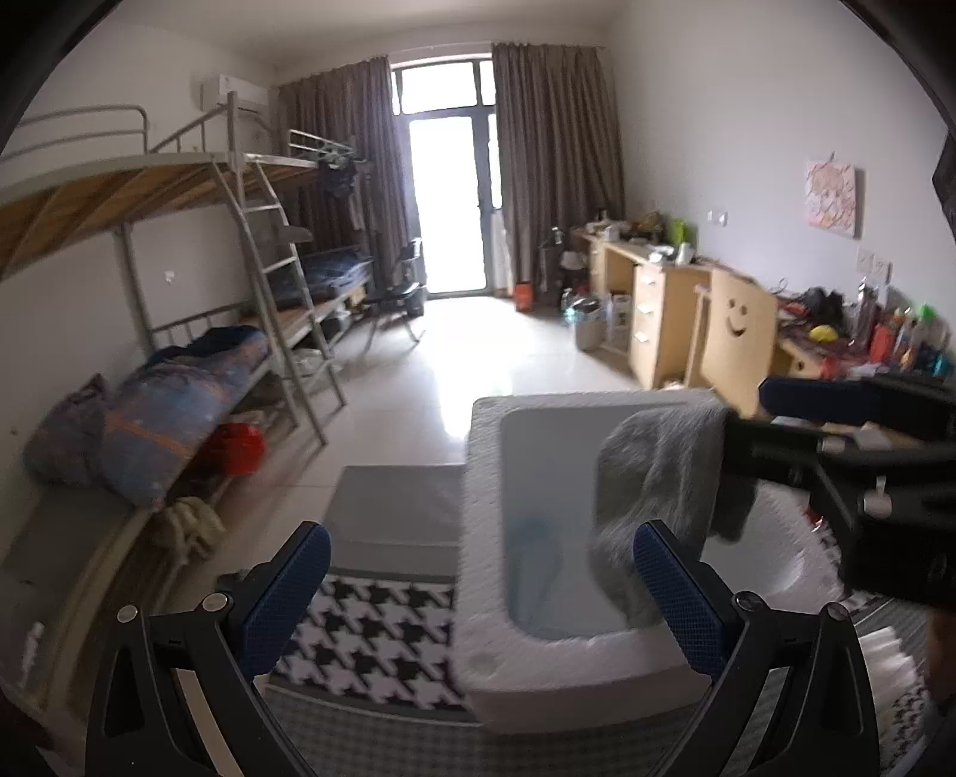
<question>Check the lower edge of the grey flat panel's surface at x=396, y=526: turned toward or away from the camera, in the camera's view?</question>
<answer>Toward.</answer>
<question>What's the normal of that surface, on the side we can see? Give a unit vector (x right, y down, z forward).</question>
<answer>x=-0.06, y=-0.88, z=-0.48</answer>
